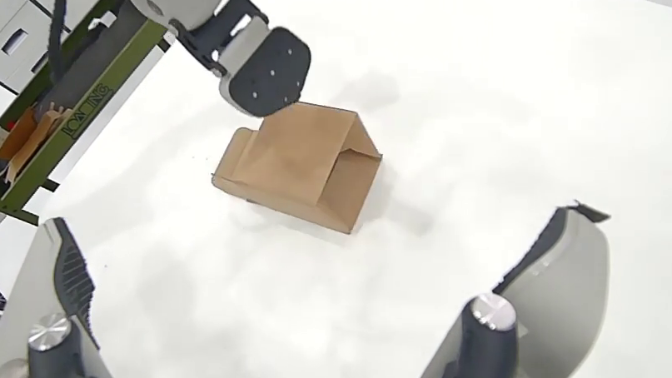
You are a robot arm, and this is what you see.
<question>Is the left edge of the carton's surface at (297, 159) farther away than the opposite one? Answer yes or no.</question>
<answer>Yes</answer>
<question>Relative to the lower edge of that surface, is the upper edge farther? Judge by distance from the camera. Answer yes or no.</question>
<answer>Yes</answer>
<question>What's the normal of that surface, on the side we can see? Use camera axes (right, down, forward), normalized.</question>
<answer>x=-0.38, y=-0.32, z=-0.87</answer>
